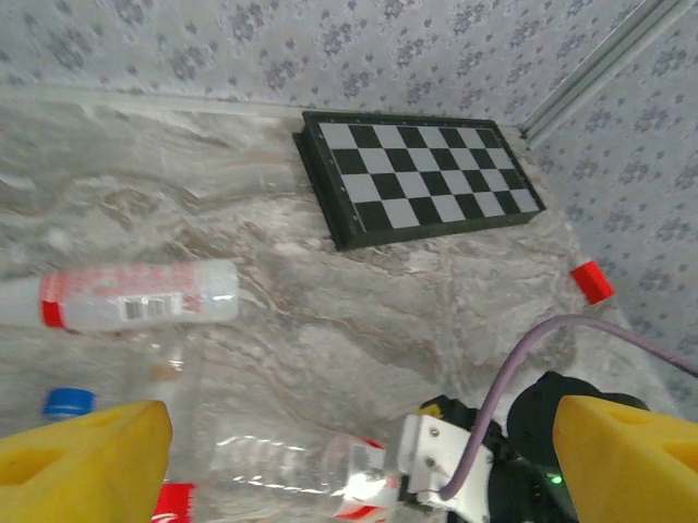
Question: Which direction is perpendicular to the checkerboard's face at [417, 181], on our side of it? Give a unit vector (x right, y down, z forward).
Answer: x=0.40, y=-0.46, z=-0.80

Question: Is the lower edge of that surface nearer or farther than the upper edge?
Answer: Nearer

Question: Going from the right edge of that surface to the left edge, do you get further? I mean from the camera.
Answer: Nope

